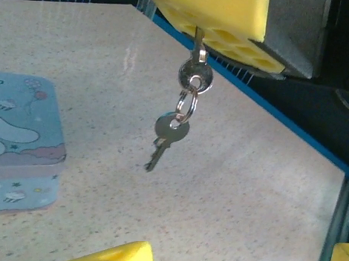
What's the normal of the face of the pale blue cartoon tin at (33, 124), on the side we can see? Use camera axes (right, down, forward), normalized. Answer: [0.36, -0.71, -0.60]
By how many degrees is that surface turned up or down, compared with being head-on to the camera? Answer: up by 47 deg
